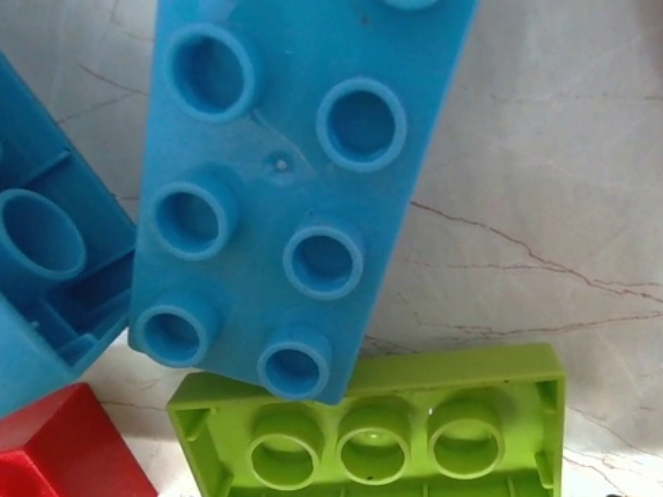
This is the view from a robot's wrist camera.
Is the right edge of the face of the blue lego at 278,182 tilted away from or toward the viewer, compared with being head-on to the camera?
toward the viewer
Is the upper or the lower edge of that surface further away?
the lower edge
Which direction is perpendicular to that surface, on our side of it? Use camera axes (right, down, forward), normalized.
[-0.12, 0.34, -0.93]
